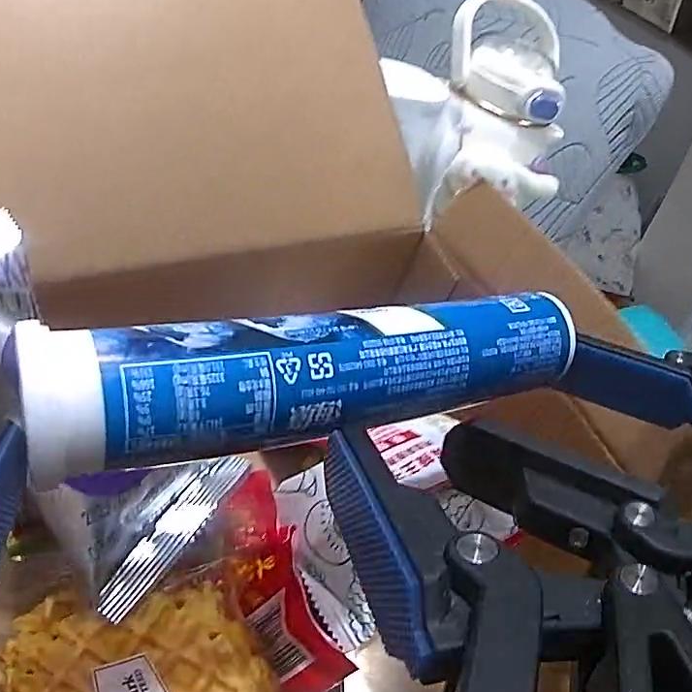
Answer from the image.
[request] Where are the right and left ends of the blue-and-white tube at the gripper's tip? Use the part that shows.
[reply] [575, 331] and [18, 413]
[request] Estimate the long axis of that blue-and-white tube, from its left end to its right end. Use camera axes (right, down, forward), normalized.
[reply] x=0.83, y=-0.10, z=0.54
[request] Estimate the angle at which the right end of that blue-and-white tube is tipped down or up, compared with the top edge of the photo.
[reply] 8° up.
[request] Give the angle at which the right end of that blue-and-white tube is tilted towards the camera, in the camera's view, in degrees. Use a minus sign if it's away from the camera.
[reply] -36
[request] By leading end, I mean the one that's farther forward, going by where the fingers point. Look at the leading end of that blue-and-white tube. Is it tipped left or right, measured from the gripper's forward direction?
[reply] Right.
